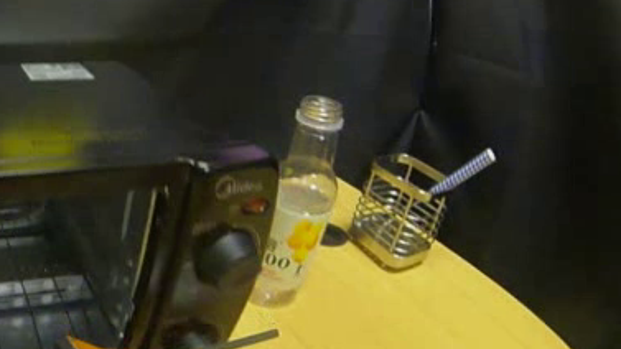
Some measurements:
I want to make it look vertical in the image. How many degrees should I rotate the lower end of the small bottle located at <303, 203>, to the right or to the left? Turn it right by 13°
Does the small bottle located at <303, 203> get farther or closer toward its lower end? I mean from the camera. Farther
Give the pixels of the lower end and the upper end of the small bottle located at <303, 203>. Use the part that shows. <272, 307> and <321, 96>
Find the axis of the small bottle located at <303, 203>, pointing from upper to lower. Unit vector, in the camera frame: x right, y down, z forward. x=-0.18, y=0.97, z=0.18
